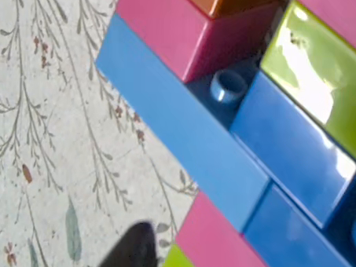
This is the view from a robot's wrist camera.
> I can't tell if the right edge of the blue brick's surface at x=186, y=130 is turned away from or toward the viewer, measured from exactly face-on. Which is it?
Toward
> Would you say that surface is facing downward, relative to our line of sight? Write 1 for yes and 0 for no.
1
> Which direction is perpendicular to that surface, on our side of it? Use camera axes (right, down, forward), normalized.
x=-0.69, y=0.28, z=-0.67
